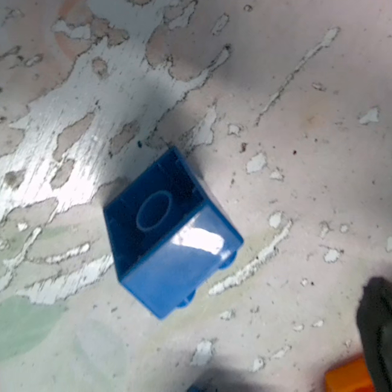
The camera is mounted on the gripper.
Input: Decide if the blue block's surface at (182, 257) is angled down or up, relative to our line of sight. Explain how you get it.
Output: Normal (right, down, forward): (0.33, 0.52, -0.79)
Result: down
